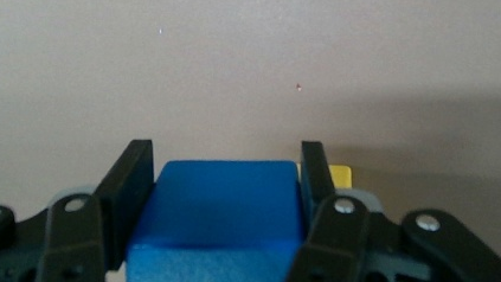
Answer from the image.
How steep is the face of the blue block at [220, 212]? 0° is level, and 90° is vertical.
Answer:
80 deg
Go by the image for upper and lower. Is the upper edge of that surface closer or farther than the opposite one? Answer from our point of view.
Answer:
farther
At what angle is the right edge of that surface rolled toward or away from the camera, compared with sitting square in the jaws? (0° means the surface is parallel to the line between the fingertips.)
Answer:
0 deg
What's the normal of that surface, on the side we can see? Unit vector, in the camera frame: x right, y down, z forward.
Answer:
(-0.01, -0.92, -0.40)
